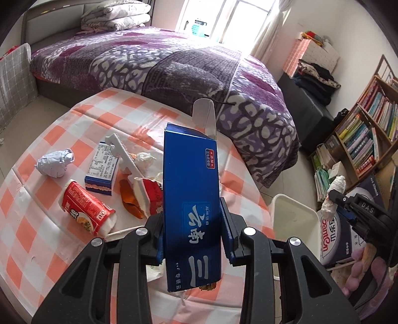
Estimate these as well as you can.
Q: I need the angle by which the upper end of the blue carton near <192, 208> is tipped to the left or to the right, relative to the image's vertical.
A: 1° left
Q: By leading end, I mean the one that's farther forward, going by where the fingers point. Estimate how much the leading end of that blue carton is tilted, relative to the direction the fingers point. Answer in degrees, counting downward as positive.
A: -59
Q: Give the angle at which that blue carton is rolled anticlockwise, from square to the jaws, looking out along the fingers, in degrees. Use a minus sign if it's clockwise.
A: 1
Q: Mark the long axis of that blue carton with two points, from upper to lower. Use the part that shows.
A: <192, 122> and <194, 292>
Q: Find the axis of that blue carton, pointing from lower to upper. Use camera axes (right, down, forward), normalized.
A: x=-0.02, y=-0.96, z=0.29
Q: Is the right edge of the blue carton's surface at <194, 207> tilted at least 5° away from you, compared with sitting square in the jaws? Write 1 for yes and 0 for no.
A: 1
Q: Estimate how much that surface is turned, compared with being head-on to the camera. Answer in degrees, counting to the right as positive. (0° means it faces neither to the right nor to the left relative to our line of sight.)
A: 25
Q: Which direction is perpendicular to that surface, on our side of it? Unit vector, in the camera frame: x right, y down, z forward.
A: x=0.44, y=-0.27, z=-0.86
